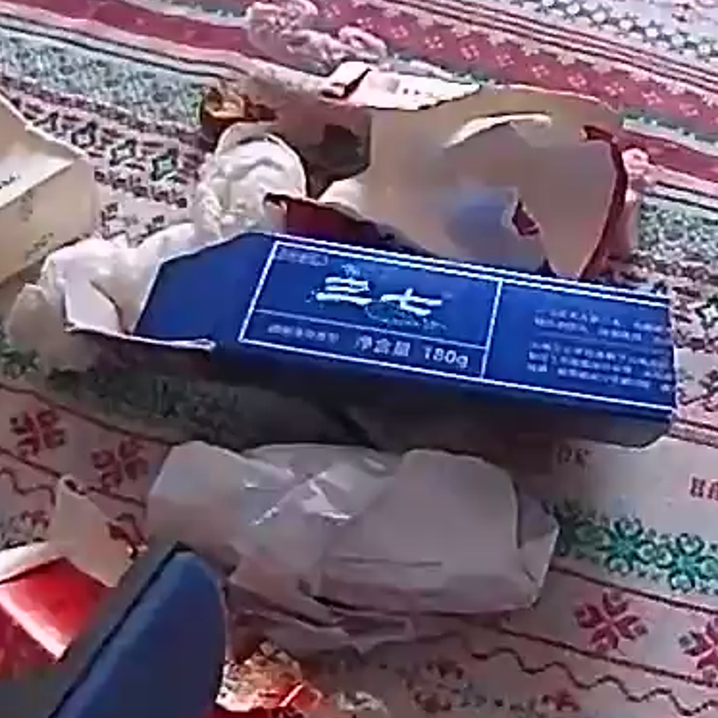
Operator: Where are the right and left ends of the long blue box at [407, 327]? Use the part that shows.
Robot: [684, 368] and [132, 282]
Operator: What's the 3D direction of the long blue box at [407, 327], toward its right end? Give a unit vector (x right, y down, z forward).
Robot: (0.97, 0.15, -0.17)
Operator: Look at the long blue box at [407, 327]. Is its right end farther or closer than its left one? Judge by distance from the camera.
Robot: Closer
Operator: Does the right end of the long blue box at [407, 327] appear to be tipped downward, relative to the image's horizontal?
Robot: Yes
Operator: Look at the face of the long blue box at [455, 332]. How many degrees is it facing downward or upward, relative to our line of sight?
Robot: 39 degrees up
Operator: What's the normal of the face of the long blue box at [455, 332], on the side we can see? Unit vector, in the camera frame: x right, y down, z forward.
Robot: (-0.03, -0.61, -0.79)
